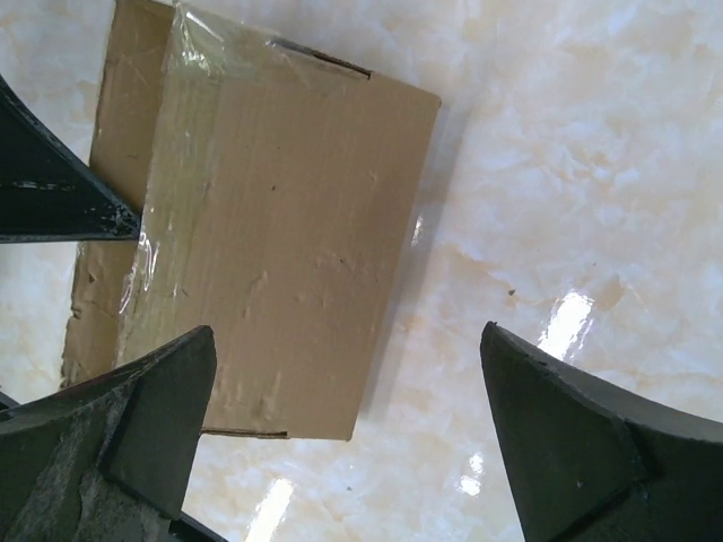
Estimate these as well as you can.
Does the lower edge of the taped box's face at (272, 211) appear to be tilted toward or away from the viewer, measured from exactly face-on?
away from the viewer
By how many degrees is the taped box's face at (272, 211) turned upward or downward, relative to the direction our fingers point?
33 deg upward
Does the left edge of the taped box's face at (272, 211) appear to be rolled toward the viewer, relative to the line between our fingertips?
yes
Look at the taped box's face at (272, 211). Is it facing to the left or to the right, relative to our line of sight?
to the right
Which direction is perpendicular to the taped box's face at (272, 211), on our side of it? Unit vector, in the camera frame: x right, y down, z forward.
(0.39, 0.27, -0.88)
